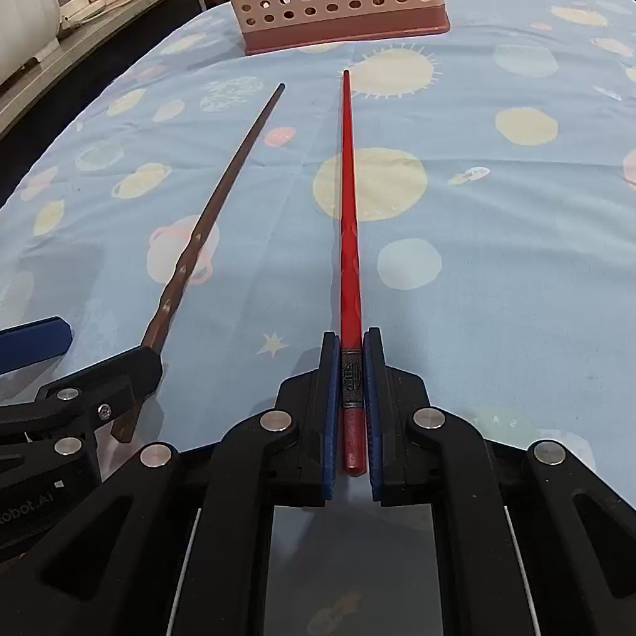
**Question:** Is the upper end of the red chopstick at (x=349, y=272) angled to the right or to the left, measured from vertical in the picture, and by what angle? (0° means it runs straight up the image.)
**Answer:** Left by 1°.

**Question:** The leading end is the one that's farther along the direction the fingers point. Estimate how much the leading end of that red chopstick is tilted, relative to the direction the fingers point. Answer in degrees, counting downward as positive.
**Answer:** -35

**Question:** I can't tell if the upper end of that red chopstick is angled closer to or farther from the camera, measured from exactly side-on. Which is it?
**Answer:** Farther.

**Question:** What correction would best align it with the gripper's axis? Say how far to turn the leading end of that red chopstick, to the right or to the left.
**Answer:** Turn it right by 2°.

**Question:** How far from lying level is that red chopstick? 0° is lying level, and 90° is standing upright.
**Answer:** 2°.

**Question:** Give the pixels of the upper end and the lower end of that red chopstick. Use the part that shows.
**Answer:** (x=345, y=69) and (x=354, y=475)

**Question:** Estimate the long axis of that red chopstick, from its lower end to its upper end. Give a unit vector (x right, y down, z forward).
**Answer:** (0.03, -0.86, 0.51)

